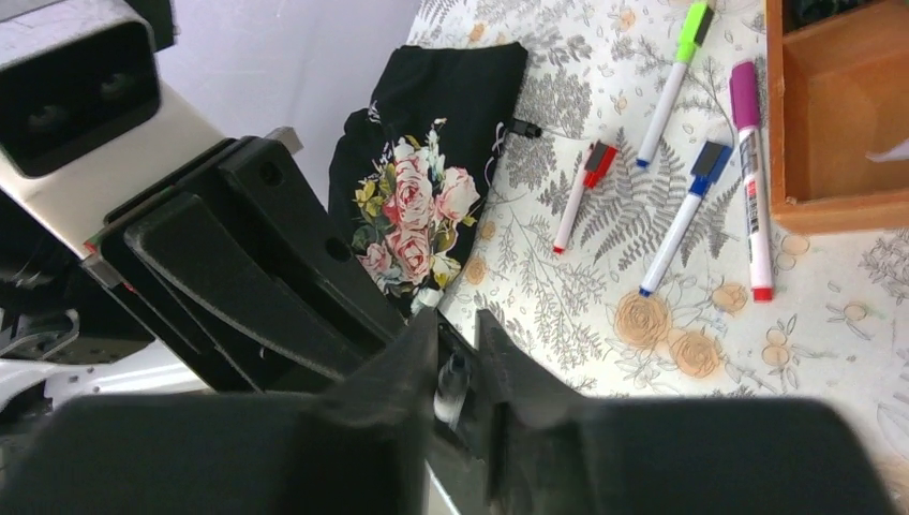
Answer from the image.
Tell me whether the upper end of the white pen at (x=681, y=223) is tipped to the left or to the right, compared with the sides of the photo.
right
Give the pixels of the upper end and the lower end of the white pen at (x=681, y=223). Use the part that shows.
(x=721, y=144) and (x=643, y=296)
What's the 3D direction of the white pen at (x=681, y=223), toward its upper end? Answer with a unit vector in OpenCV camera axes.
[0.33, -0.90, -0.30]
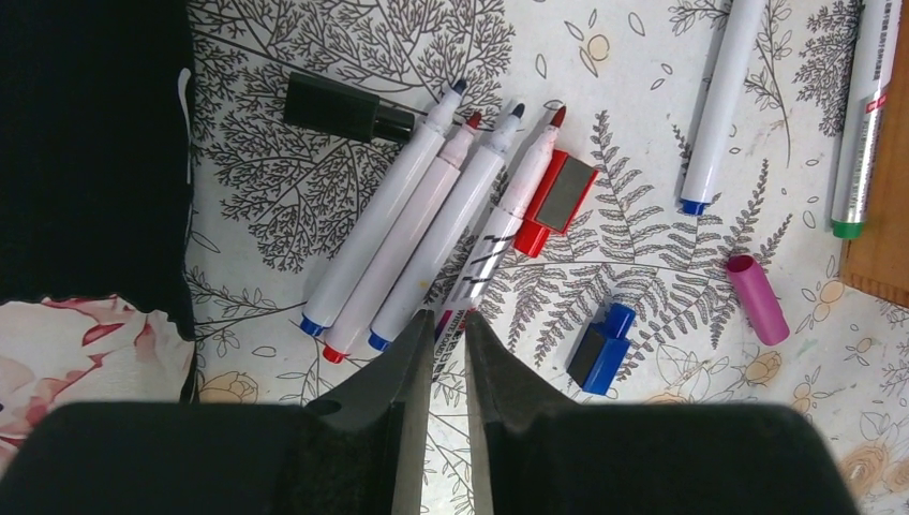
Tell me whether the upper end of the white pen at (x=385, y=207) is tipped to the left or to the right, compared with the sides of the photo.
right
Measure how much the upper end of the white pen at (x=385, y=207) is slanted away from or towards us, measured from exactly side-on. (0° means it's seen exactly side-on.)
7 degrees towards
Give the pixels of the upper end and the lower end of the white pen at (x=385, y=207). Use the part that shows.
(x=464, y=80) and (x=307, y=333)
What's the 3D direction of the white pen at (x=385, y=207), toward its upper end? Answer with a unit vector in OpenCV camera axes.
[0.54, -0.83, -0.13]
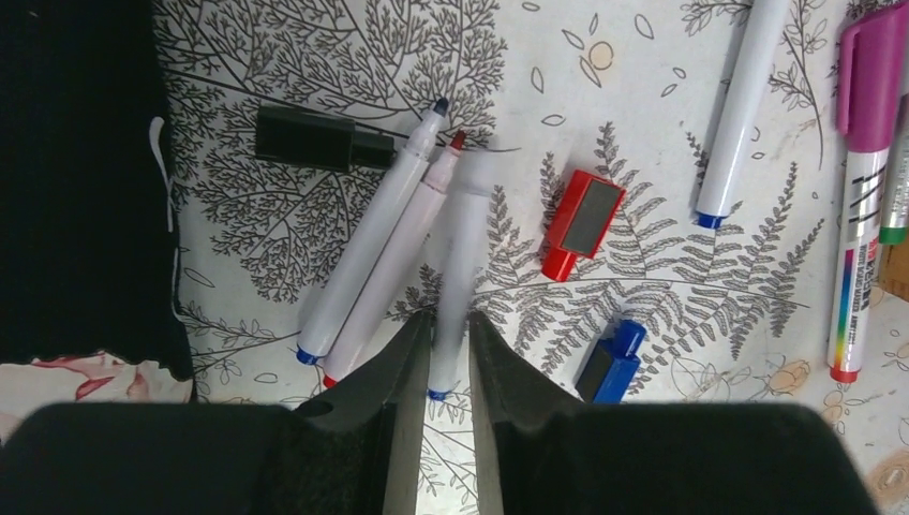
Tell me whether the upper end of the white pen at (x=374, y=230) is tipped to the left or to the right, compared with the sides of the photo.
right
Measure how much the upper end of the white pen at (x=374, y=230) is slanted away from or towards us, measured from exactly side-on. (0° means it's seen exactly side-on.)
17 degrees towards
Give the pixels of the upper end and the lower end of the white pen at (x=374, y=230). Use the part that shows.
(x=446, y=100) and (x=302, y=362)
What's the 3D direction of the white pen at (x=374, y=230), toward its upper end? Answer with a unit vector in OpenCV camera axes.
[0.50, -0.83, -0.23]
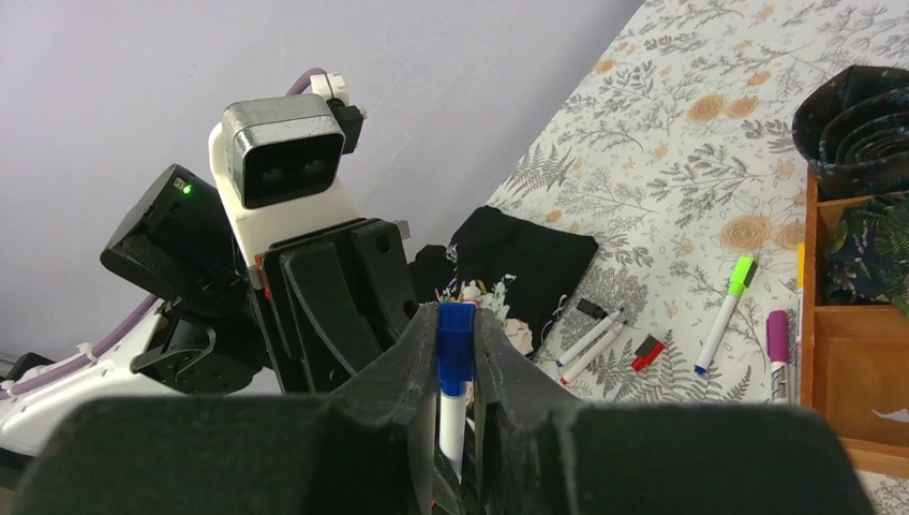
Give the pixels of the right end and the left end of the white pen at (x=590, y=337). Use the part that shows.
(x=623, y=308) and (x=557, y=365)
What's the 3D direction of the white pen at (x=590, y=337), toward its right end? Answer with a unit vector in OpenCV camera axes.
[0.70, -0.69, -0.19]
